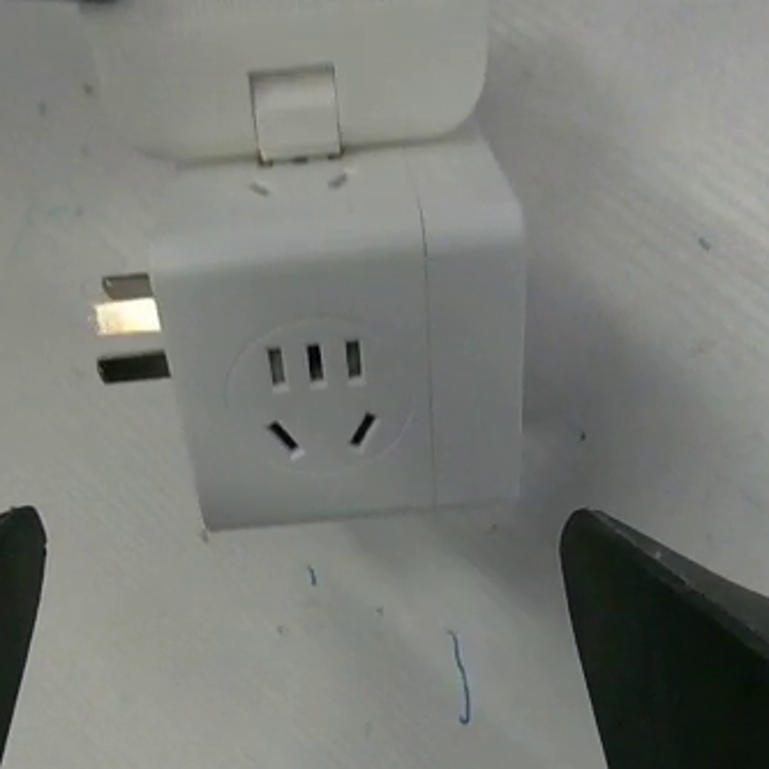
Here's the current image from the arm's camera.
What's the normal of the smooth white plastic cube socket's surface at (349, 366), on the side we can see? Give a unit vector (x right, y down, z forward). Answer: x=0.07, y=0.48, z=-0.87
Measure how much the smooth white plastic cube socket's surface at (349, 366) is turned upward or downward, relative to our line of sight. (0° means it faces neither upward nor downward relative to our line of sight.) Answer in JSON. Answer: {"direction": "down", "degrees": 28}
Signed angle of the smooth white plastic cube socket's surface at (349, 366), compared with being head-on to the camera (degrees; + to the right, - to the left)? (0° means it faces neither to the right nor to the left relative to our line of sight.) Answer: 3
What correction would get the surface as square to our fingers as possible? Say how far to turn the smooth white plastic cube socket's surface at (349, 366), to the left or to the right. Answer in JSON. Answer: {"turn": "none", "degrees": 0}
